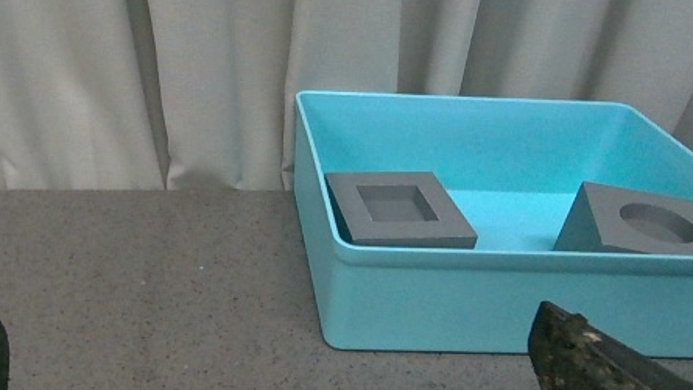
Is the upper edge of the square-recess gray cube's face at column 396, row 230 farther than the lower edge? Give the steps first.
Normal (right, down, forward): [0.16, -0.84, -0.52]
Result: yes
